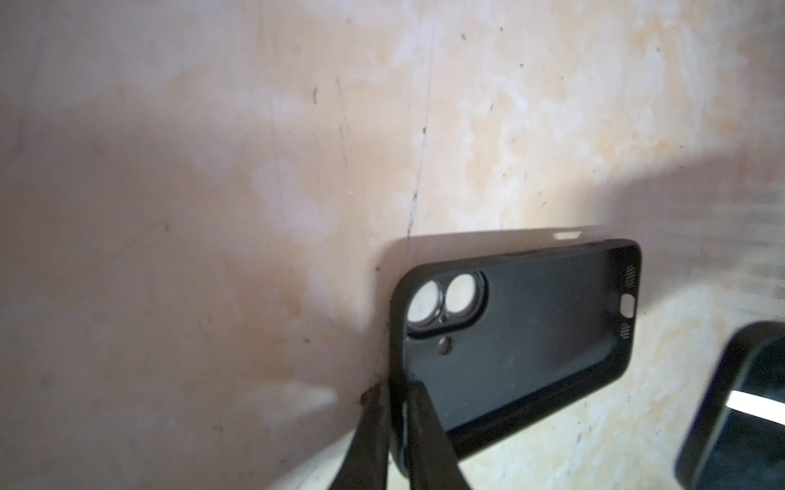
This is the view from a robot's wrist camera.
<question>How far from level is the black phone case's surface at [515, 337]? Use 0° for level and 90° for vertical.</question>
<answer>1°</answer>
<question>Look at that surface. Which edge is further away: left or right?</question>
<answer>The right edge</answer>
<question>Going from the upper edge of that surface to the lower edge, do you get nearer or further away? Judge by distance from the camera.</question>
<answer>Further away</answer>
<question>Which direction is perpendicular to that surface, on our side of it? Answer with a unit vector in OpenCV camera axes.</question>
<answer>[0.40, 0.12, -0.91]</answer>
